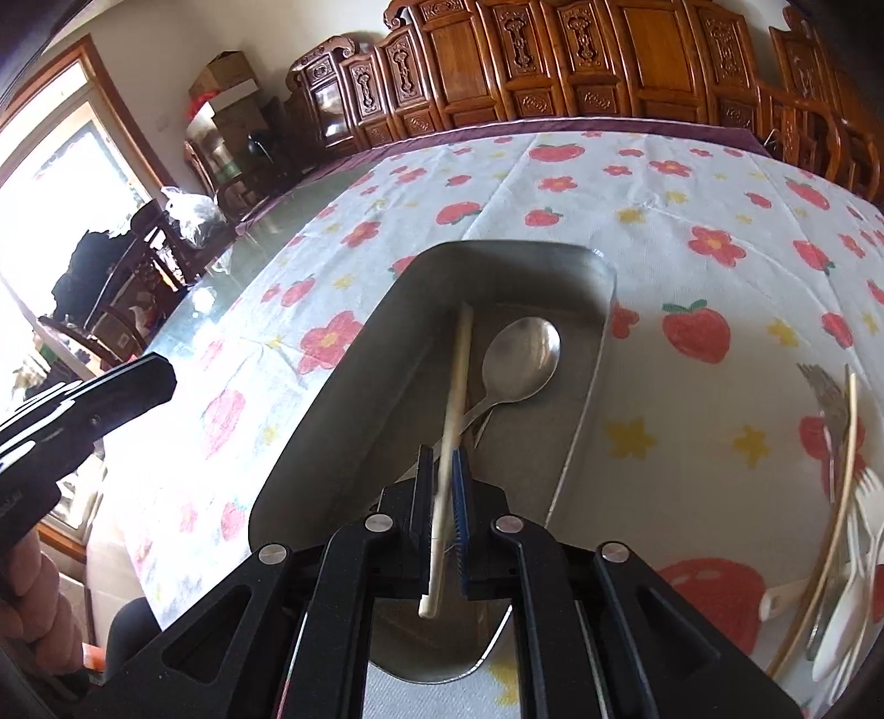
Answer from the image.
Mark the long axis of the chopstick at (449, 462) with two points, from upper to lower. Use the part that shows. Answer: (464, 303) and (430, 619)
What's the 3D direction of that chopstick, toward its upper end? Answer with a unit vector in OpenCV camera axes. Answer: (0.11, -0.79, 0.61)
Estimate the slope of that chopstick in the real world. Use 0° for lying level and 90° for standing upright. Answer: 0 deg
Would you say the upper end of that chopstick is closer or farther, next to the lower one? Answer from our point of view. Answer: Farther
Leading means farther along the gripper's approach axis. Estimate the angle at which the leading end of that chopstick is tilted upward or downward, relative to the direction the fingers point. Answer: 40 deg up
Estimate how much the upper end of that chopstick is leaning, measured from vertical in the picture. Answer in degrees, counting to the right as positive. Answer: 6
